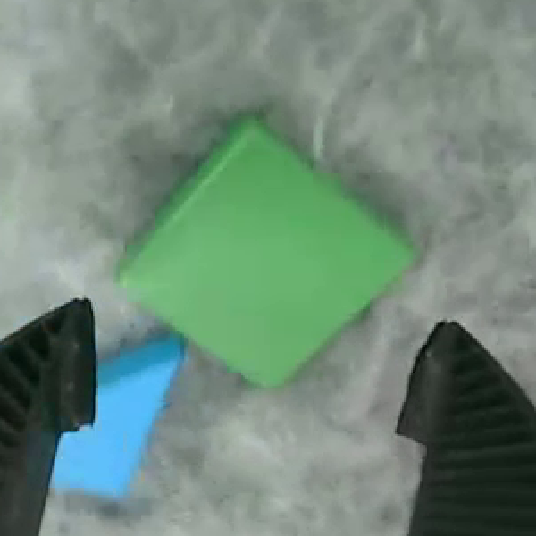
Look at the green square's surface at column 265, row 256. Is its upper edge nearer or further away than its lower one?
Nearer
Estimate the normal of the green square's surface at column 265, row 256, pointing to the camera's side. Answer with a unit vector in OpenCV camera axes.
x=0.11, y=0.47, z=-0.87
